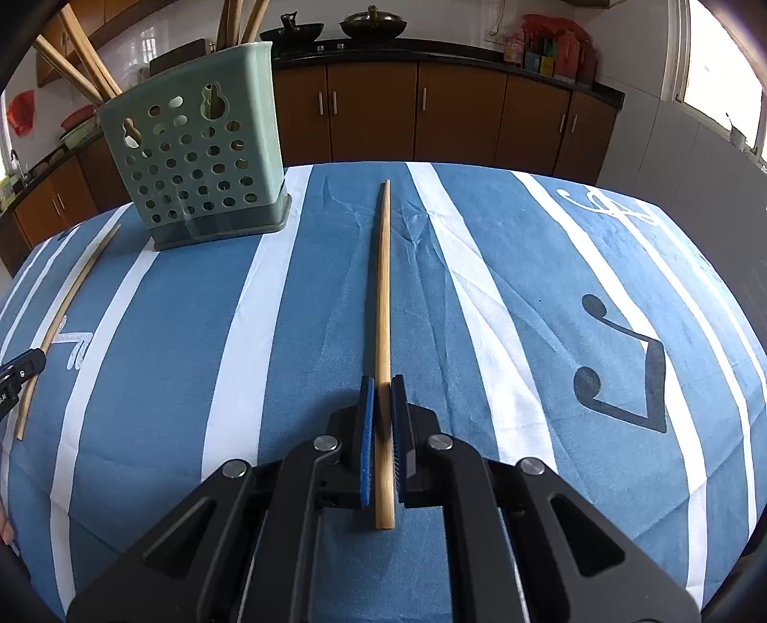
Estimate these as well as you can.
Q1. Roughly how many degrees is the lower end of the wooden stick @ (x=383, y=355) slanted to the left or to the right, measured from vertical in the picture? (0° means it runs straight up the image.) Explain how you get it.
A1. Ends: lower (x=382, y=529); upper (x=384, y=179)
Result: 0°

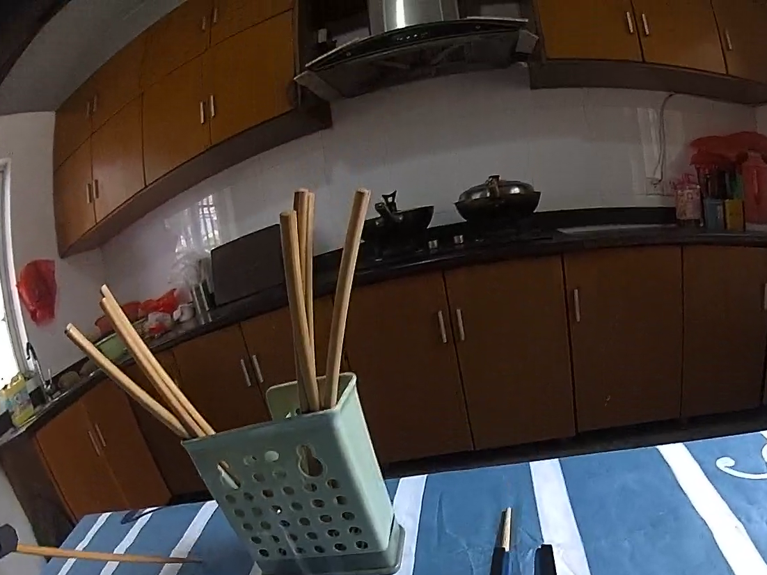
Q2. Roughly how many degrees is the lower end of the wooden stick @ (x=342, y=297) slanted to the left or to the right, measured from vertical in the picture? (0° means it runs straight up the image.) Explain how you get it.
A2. Ends: lower (x=330, y=407); upper (x=363, y=188)
Result: left by 9°

